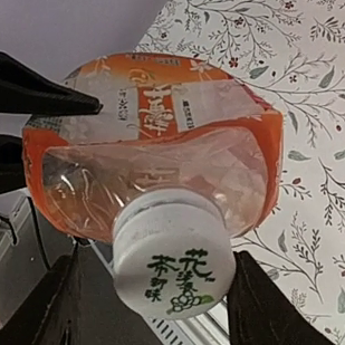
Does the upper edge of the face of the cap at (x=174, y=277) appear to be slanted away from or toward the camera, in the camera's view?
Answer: toward
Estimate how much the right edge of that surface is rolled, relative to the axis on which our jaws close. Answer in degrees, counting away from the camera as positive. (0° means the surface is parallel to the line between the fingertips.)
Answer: 2
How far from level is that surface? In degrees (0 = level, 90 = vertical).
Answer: 56°
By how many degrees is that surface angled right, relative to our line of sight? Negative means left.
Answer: 7
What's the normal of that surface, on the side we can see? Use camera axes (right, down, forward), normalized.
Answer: (0.09, 0.40, -0.91)
